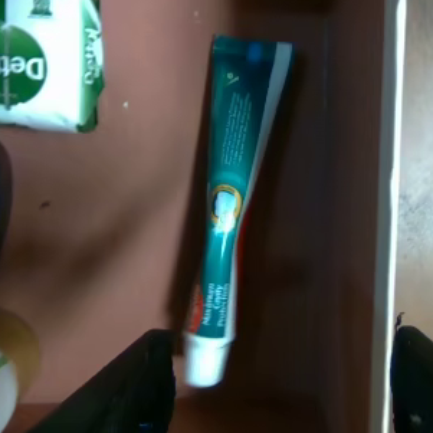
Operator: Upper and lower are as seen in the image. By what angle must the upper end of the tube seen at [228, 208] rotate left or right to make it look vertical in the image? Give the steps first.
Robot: Ends: upper [254, 37]; lower [201, 387]
Result: turn it left by 9 degrees
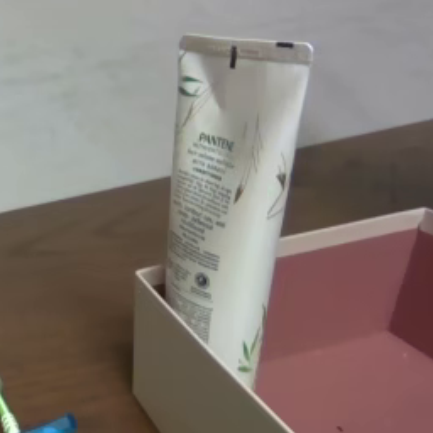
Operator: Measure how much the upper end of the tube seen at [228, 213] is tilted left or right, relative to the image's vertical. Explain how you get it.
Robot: Ends: upper [242, 30]; lower [214, 382]
Result: right by 5 degrees
